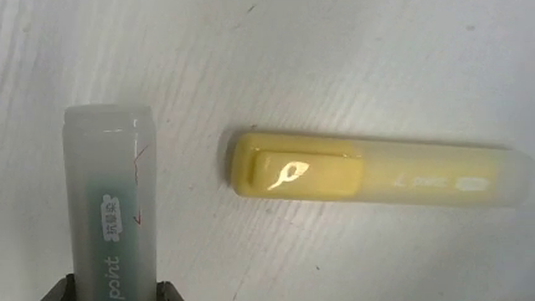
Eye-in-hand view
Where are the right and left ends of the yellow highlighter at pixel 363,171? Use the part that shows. 531,181 and 227,163
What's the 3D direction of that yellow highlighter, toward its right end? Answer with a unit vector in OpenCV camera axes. (0.91, 0.08, 0.41)
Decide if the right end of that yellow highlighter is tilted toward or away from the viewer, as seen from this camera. Away
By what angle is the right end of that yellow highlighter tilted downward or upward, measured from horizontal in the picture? Down by 3 degrees
